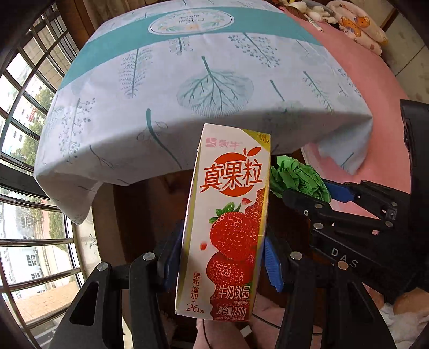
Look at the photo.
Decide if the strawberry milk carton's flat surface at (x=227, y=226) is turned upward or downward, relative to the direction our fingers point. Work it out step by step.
Normal (right, down, forward): (0.04, -0.28, -0.96)
Fingers: (0.03, -0.21, 0.98)
Result: up
